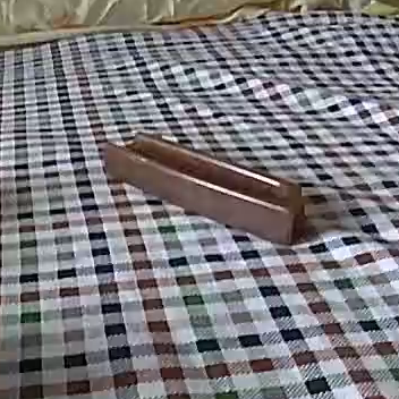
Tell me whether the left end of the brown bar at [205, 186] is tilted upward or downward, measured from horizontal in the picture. upward
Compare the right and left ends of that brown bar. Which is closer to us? the right end
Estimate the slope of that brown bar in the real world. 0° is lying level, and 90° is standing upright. 0°
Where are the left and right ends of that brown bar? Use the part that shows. [101, 148] and [308, 227]
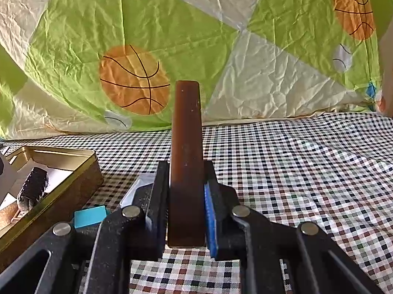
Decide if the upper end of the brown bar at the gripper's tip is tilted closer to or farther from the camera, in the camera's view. farther from the camera
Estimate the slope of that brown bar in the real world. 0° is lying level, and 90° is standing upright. 36°
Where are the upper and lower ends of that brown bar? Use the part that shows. [188, 80] and [186, 247]
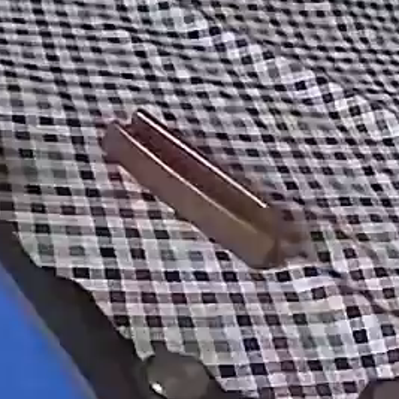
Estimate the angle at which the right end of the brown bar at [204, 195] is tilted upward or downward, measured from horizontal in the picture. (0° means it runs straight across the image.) downward by 38°
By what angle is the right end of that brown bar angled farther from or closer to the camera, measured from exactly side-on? closer to the camera by 19°
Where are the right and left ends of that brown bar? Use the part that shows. [298, 269] and [108, 123]
